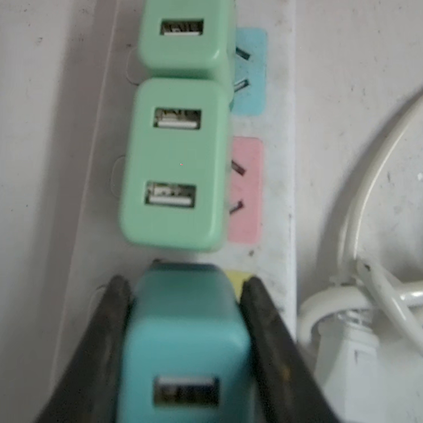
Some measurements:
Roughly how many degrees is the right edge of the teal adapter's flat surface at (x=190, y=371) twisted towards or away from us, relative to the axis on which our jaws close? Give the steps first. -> Normal (right, down, forward): (0.06, 0.23, -0.97)
Line between the fingertips: (1.00, -0.02, 0.08)
Result: 1 degree towards
